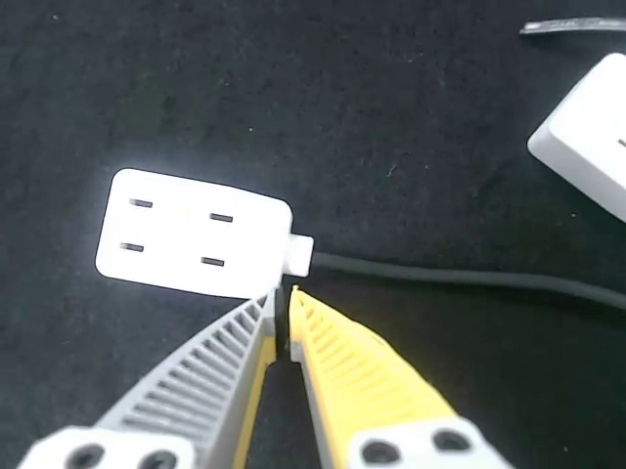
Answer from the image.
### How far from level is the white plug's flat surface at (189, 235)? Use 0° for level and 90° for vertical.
1°.

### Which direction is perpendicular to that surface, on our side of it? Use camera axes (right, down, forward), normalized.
(0.04, -0.04, -1.00)

